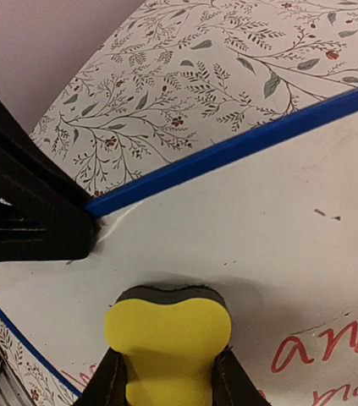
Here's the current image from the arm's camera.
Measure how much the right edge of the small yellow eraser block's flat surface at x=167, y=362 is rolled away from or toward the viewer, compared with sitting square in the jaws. toward by 3°
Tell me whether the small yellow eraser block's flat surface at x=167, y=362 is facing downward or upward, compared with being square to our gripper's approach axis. up
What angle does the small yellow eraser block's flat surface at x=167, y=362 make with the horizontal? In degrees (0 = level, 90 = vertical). 35°
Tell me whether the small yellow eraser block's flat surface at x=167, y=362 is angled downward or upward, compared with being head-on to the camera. down
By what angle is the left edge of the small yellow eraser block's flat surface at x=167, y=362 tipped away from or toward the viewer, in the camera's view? away by 3°
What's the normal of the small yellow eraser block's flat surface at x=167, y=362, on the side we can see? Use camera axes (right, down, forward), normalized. x=0.00, y=0.07, z=-1.00
